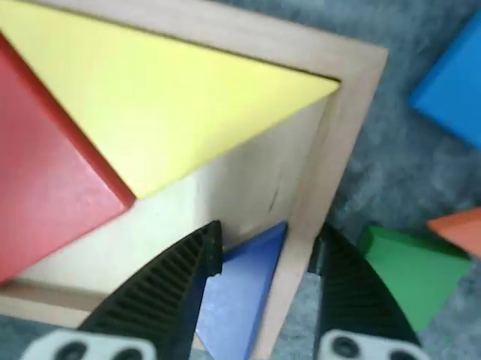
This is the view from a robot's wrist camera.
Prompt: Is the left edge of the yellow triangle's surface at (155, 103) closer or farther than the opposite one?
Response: Farther.

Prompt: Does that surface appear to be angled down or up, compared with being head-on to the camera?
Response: Down.

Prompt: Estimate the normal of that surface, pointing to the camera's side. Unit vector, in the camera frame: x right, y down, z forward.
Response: [-0.07, 0.38, -0.92]

